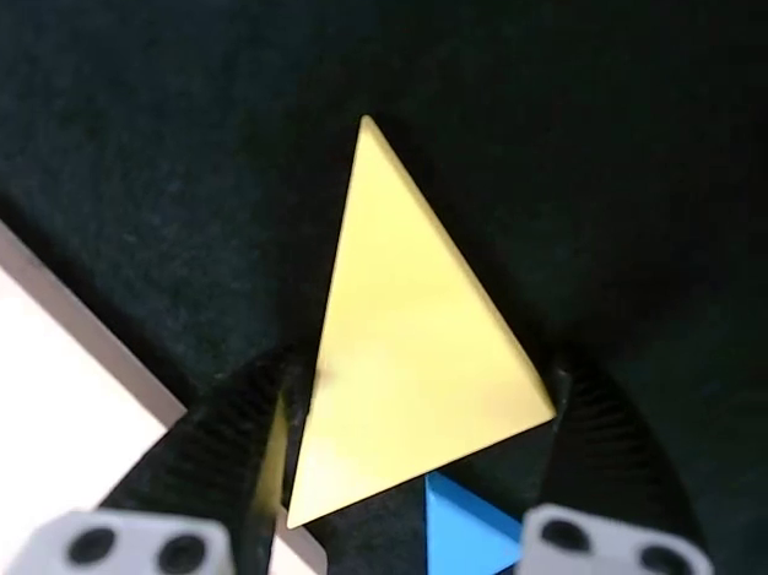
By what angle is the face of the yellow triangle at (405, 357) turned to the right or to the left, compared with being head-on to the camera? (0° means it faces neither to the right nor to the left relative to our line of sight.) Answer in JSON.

{"direction": "none", "degrees": 0}

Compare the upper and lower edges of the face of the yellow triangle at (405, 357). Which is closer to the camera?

the upper edge

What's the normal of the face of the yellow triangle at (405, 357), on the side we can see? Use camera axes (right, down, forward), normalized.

[-0.03, 0.51, -0.86]

